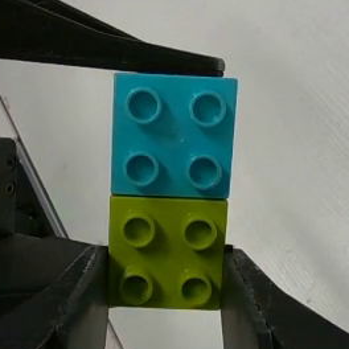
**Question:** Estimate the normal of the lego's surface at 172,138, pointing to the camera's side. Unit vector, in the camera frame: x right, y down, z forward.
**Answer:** [0.02, 0.17, -0.99]

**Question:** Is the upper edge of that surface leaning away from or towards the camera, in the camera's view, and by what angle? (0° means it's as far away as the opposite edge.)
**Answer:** 6 deg towards the camera

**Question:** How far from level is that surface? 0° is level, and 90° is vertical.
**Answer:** 42 deg

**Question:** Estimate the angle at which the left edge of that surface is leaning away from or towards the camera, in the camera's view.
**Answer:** 1 deg towards the camera

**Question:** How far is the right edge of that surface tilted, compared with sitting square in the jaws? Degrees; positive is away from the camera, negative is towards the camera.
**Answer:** 1

